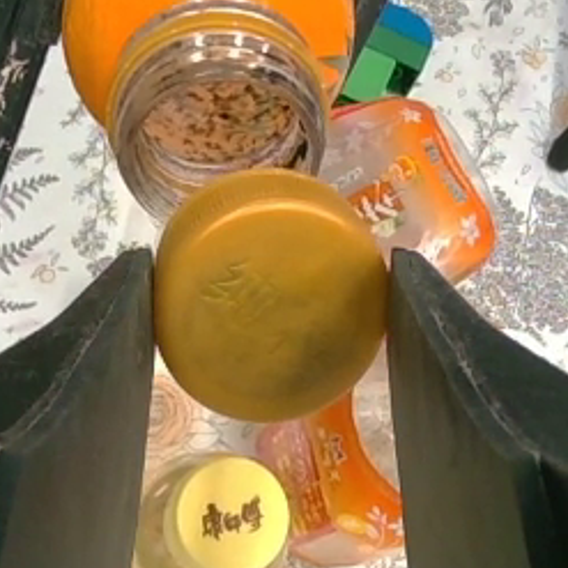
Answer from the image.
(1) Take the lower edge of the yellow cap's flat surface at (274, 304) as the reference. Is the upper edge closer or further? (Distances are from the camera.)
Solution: Closer
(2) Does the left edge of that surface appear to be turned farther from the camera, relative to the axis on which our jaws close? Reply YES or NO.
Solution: NO
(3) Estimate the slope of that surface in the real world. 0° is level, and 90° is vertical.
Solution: 40°
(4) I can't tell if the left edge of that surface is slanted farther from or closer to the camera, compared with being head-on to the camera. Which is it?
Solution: Closer
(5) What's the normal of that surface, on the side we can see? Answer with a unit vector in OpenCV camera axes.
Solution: x=0.17, y=0.36, z=-0.92
